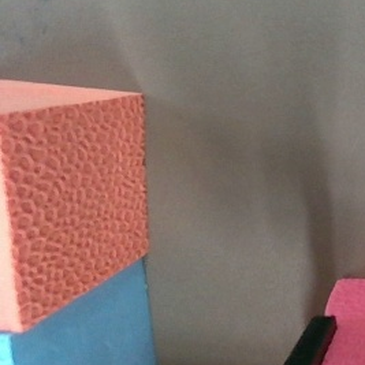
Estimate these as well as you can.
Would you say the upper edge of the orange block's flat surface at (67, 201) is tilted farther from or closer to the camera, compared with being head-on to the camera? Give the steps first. Normal (right, down, forward): x=0.89, y=0.09, z=-0.46
Result: closer
